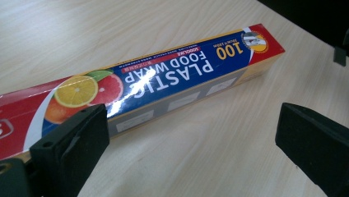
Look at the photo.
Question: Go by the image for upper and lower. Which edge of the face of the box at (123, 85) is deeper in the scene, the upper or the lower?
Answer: The upper edge

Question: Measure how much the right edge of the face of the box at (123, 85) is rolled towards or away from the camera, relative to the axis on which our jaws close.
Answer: Away from the camera by 12 degrees

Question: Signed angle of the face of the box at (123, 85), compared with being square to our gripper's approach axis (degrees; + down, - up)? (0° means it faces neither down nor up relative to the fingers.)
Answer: -42

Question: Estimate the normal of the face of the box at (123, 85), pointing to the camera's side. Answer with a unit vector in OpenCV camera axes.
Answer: [0.21, -0.41, -0.89]

